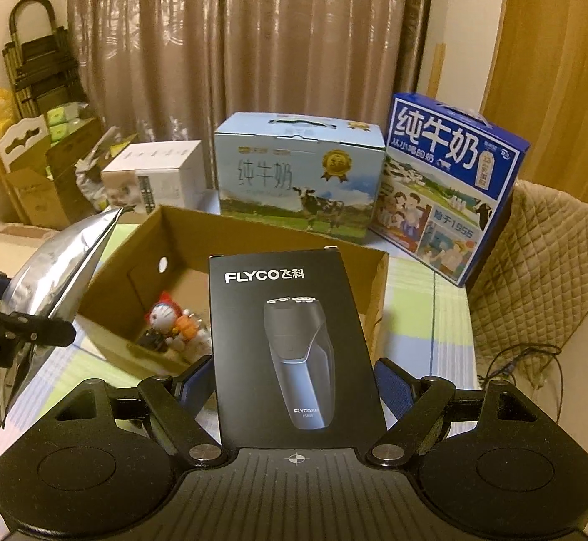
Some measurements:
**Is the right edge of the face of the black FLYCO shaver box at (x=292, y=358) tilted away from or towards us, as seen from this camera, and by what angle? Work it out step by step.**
Normal (right, down, forward): x=0.05, y=-0.61, z=-0.79
Result: away from us by 3 deg

